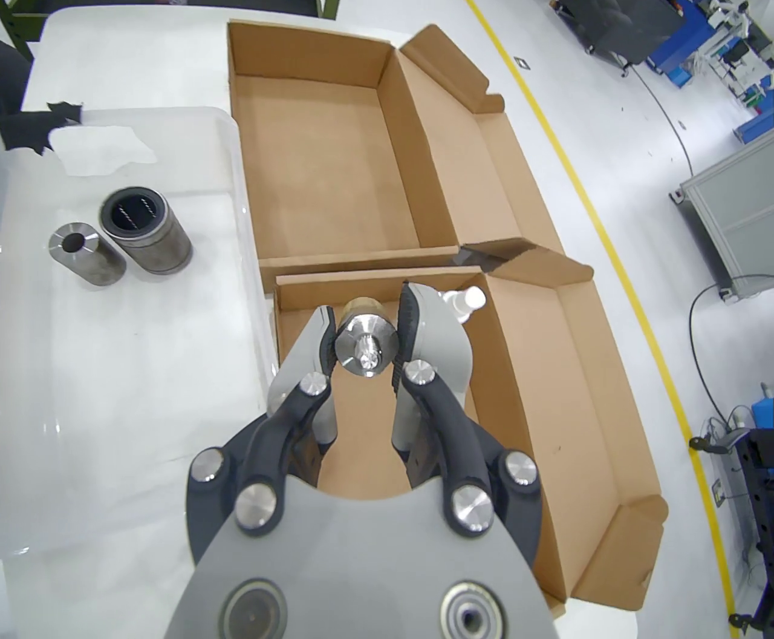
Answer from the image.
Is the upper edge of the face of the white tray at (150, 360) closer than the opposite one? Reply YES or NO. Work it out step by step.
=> Normal (right, down, forward): x=0.32, y=-0.24, z=-0.91
Result: NO
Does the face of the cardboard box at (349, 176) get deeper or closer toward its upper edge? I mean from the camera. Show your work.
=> Normal (right, down, forward): x=0.34, y=-0.24, z=-0.91
Result: deeper
